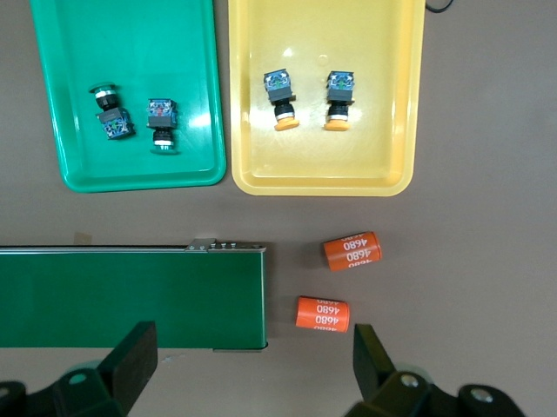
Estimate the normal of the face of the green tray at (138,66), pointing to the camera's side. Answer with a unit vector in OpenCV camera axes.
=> x=-0.03, y=0.17, z=-0.99
